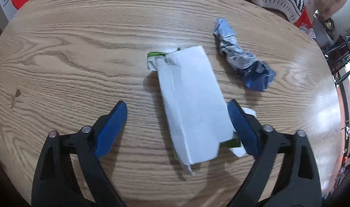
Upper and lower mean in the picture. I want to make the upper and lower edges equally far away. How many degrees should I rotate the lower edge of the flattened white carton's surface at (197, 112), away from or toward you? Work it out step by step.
Normal (right, down, forward): x=-0.06, y=-0.12, z=-0.99
Result: turn it 3 degrees away from me
